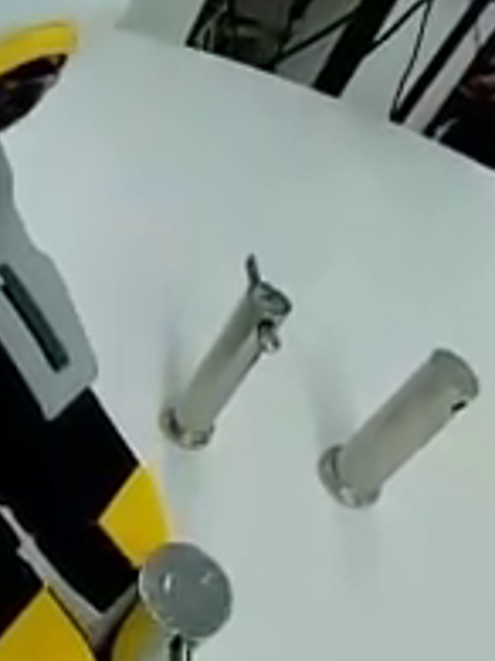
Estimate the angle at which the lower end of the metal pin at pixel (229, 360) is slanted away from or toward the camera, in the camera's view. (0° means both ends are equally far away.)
away from the camera by 40 deg
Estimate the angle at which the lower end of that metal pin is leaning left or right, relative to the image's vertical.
left by 34 deg
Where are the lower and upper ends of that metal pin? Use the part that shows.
(175, 441) and (284, 279)
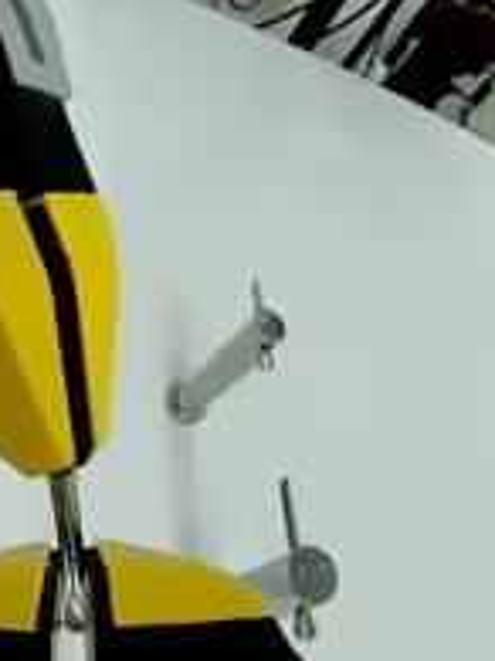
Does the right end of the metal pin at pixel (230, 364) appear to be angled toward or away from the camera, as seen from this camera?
toward the camera
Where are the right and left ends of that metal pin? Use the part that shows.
(286, 313) and (172, 413)
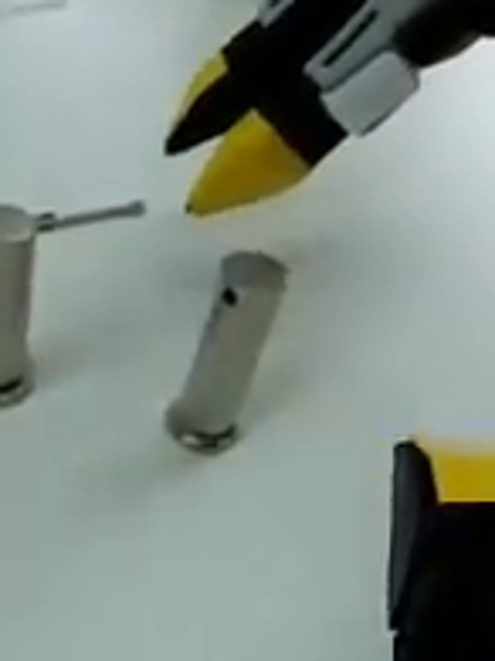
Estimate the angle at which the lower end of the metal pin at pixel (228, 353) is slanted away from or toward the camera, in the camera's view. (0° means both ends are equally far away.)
away from the camera by 41 deg
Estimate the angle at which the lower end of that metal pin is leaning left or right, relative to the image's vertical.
left by 20 deg
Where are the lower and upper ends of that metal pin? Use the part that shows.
(190, 449) and (262, 254)
